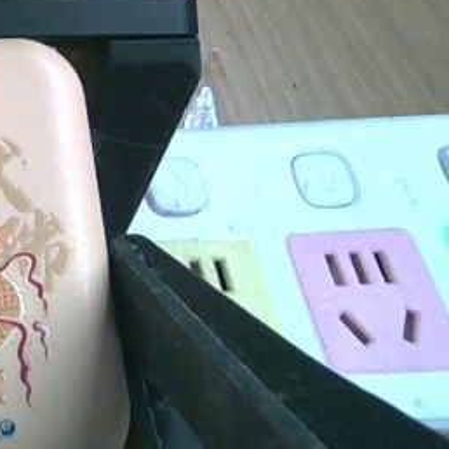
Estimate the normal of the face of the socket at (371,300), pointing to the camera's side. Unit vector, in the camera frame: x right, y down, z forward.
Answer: [0.37, -0.30, -0.88]
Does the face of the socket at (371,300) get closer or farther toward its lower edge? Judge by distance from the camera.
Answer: closer
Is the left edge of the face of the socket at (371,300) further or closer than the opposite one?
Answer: closer
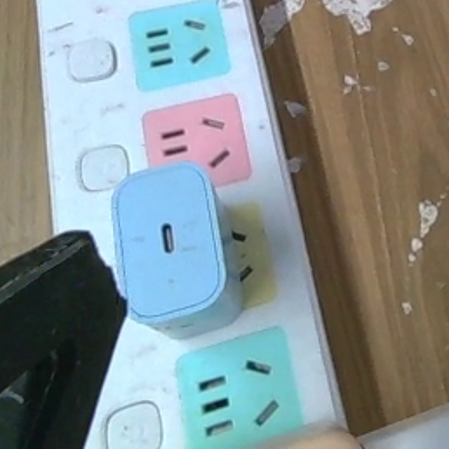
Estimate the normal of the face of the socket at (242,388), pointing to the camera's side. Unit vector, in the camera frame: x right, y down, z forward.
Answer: [-0.13, -0.22, -0.97]
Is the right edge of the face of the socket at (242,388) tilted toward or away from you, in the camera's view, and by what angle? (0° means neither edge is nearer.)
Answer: toward by 6°
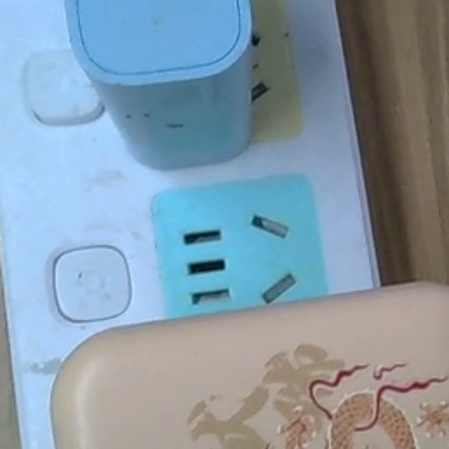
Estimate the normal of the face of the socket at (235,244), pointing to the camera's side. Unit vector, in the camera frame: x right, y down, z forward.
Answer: [-0.03, -0.20, -0.98]
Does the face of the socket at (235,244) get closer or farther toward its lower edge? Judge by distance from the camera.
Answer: closer
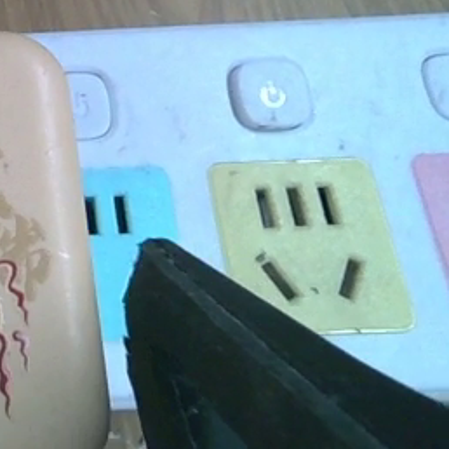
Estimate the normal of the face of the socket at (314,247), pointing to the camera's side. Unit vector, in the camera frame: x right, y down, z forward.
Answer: [0.37, -0.14, -0.92]
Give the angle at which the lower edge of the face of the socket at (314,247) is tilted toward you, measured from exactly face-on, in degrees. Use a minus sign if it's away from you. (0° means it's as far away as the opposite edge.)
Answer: 8
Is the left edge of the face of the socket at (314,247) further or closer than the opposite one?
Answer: closer
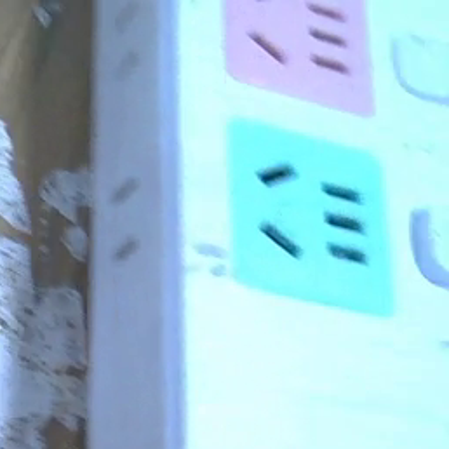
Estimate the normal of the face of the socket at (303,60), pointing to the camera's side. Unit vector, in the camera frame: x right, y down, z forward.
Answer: [0.60, -0.48, -0.65]
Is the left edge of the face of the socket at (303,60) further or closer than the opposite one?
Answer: closer
